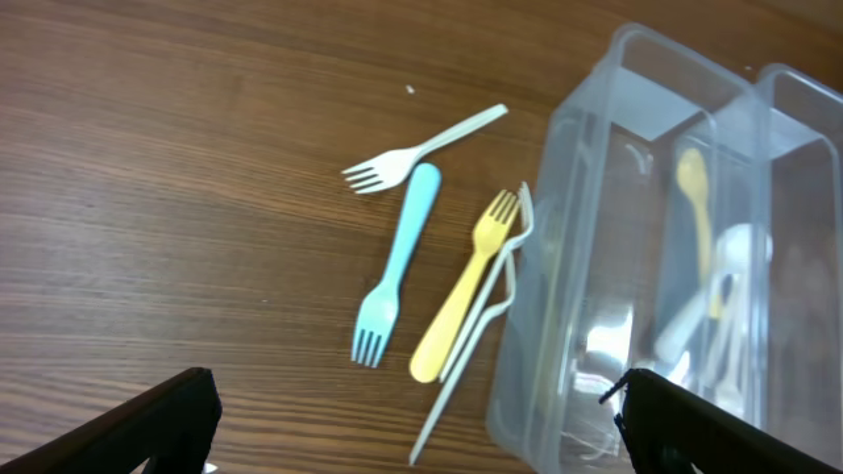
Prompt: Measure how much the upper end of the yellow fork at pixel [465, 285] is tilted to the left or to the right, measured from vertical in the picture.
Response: right by 26°

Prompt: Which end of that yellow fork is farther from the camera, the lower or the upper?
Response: upper

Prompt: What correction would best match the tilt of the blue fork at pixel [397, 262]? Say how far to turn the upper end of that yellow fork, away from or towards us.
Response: turn it towards us by 5°

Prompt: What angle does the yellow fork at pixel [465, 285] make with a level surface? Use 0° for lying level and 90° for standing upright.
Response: 1°

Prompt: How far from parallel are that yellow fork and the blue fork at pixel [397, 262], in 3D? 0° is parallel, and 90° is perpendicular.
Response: 10°

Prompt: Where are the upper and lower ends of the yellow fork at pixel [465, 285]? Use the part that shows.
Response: [511, 193] and [418, 380]

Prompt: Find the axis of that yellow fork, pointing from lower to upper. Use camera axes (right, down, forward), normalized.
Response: x=0.46, y=-0.81, z=0.37

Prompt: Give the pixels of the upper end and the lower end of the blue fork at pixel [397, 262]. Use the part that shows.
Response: [432, 165] and [360, 363]

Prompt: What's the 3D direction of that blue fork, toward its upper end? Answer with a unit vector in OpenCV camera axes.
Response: x=0.32, y=-0.90, z=0.31

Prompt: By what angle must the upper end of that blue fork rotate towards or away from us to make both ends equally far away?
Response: turn it towards us by 15°

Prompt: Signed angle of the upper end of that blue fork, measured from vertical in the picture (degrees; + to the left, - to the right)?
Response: -20

